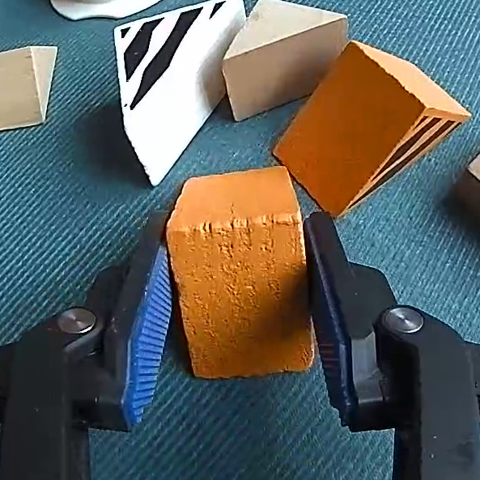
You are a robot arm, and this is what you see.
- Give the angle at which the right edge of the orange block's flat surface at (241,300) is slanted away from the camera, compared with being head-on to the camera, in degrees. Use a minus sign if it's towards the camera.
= -1
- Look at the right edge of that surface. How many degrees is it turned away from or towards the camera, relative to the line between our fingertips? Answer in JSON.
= {"direction": "none", "degrees": 0}
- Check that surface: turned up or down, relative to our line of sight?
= down
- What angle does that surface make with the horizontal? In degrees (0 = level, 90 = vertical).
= 44°
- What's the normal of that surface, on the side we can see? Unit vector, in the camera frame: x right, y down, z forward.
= [-0.02, 0.36, -0.93]
